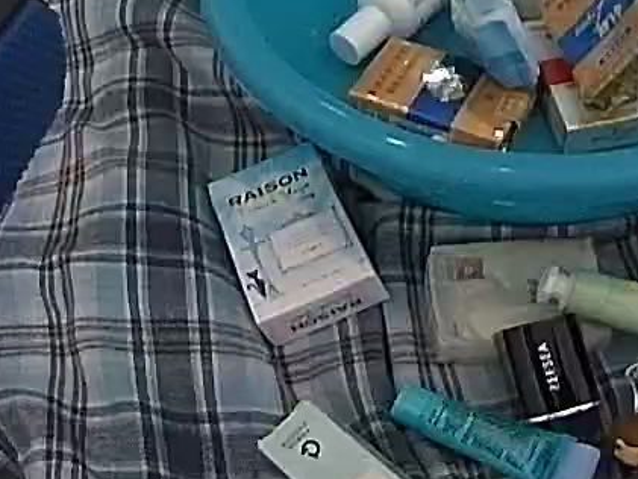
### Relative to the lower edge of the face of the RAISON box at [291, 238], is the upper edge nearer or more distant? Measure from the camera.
More distant.

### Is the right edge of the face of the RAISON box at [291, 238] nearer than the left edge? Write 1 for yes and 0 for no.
1

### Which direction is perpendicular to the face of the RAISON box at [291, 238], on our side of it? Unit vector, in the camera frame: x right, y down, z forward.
x=-0.31, y=-0.52, z=-0.79

